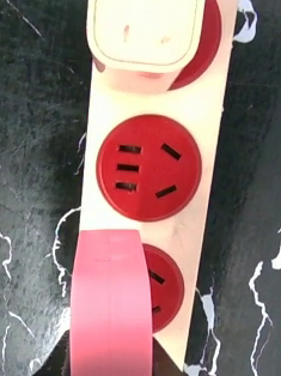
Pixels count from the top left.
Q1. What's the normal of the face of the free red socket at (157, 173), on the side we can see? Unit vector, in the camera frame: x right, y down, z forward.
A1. (0.02, 0.08, -1.00)

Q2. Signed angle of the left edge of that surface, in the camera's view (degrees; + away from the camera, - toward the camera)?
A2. -3

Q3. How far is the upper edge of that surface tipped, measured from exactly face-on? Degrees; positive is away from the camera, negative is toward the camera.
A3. -3

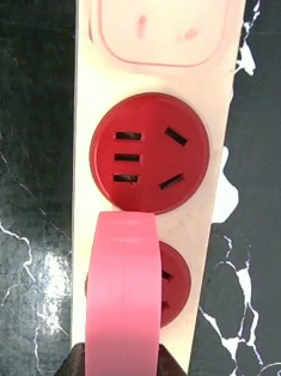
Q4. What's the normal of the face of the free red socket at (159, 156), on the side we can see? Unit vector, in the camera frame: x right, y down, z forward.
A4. (0.11, 0.31, -0.94)

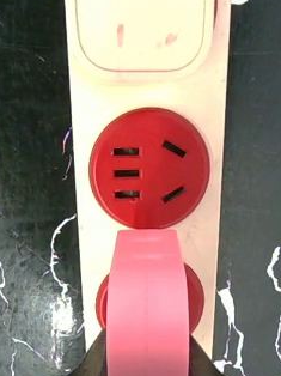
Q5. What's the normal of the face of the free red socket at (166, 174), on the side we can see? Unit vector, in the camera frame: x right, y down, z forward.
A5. (0.10, 0.23, -0.97)

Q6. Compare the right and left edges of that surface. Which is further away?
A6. Right.

